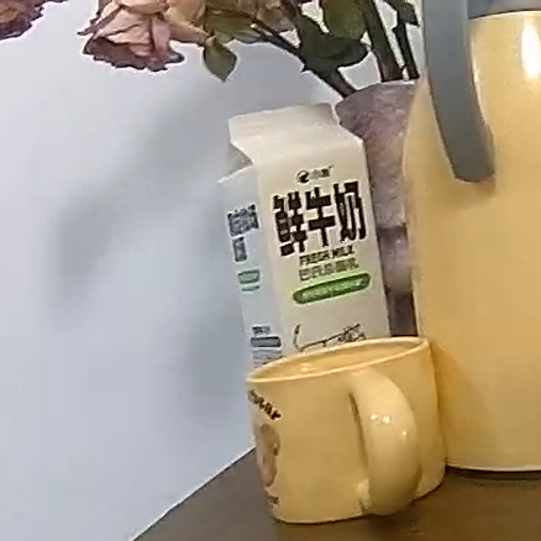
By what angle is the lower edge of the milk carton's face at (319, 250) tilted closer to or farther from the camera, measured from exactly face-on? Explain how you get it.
Normal (right, down, forward): x=0.33, y=-0.08, z=-0.94
Result: Closer by 5°

